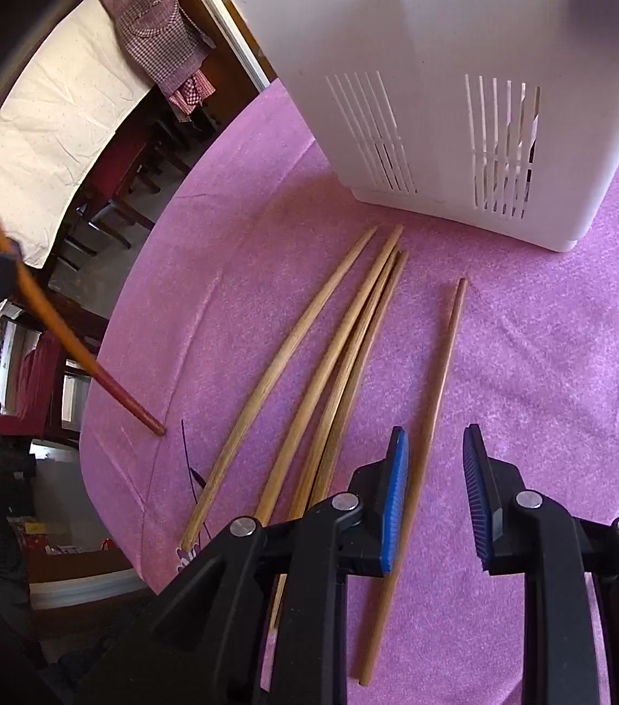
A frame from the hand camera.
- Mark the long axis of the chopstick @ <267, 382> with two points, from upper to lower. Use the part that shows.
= <376, 225> and <184, 551>
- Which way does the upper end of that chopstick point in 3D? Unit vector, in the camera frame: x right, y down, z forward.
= (0.55, -0.83, -0.09)
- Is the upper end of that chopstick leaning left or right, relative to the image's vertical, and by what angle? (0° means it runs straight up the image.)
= 30° right
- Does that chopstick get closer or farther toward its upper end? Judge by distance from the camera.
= Closer
